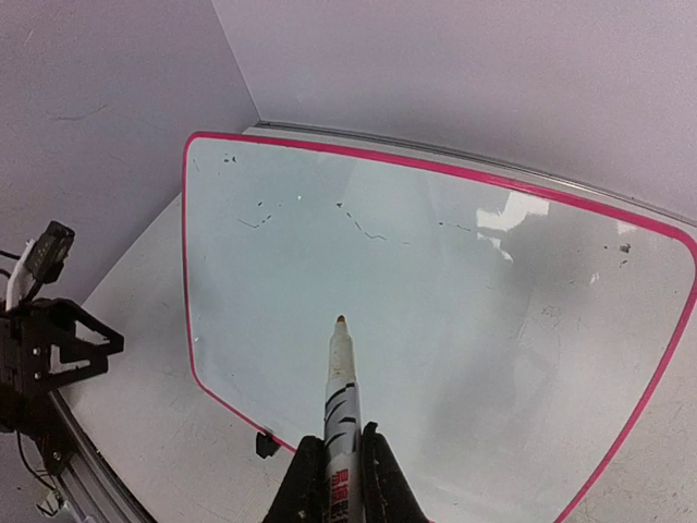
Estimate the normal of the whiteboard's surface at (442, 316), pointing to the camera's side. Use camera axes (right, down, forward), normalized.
(-0.52, 0.24, -0.82)
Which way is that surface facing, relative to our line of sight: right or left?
Left.
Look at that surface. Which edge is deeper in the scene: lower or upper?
Lower.
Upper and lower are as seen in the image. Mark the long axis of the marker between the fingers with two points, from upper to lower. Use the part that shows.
(341, 316) and (343, 522)
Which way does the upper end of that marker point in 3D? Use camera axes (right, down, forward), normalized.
(-0.02, -0.46, 0.89)
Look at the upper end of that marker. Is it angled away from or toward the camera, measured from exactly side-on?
Away.
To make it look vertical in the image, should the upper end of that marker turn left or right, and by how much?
0 degrees.
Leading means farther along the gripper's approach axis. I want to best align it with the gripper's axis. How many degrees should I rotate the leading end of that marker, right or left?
0 degrees.
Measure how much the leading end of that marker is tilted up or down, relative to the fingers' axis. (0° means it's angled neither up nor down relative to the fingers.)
Up by 1 degree.
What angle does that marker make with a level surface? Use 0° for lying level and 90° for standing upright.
23 degrees.
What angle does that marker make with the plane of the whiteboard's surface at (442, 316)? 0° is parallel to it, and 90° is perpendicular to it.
56 degrees.
